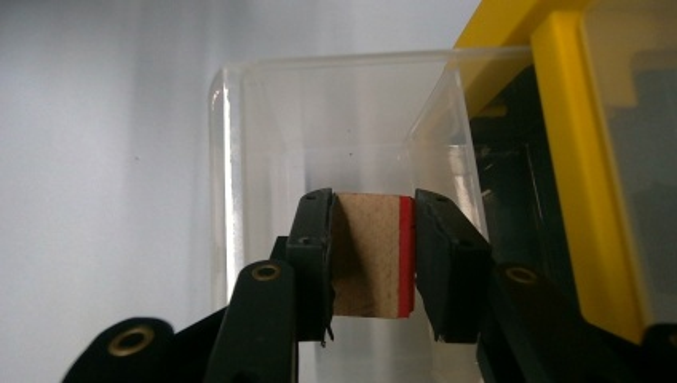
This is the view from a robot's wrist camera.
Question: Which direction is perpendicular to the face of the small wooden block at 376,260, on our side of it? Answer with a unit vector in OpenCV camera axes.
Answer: (-0.10, -0.01, -0.99)

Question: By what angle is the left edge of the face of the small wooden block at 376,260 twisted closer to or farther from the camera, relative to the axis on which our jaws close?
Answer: Farther by 6 deg

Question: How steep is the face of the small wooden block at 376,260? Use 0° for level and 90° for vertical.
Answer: 15 deg

